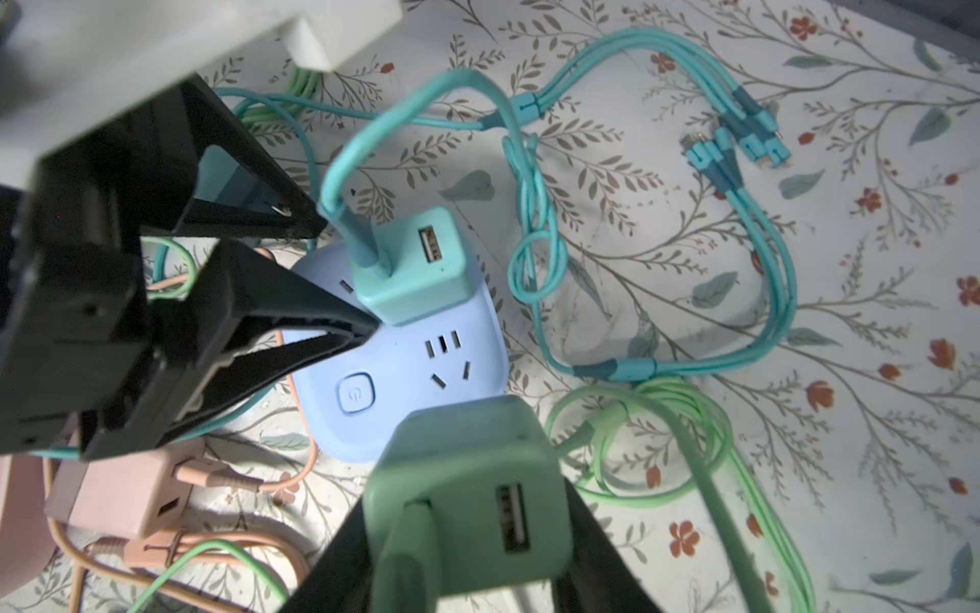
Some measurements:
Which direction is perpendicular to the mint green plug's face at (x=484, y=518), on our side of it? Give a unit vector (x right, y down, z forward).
[0.09, 0.02, -1.00]
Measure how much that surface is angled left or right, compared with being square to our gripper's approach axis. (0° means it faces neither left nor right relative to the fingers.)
2° right.
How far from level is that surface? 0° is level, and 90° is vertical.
8°.
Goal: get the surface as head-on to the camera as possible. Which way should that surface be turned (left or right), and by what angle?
Turn it 5° left.
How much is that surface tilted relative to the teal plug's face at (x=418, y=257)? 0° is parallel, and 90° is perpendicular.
8°.
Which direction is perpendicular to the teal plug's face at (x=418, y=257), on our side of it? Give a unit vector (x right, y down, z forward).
[0.03, -0.11, -0.99]
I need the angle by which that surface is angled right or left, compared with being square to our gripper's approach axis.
2° left.
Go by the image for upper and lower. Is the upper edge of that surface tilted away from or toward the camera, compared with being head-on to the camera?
Away.
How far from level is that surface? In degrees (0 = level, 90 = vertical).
1°.
